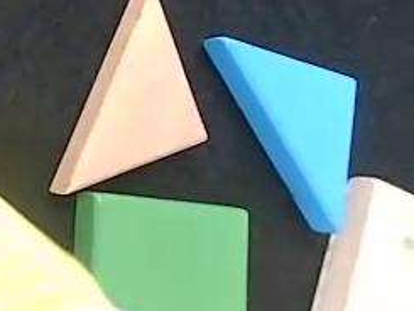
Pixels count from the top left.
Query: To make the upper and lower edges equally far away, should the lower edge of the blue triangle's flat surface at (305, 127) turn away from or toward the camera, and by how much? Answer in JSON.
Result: {"turn": "away", "degrees": 3}
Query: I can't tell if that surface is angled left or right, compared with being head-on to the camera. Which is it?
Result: right
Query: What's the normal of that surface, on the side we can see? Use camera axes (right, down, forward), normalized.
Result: (0.54, 0.00, -0.84)
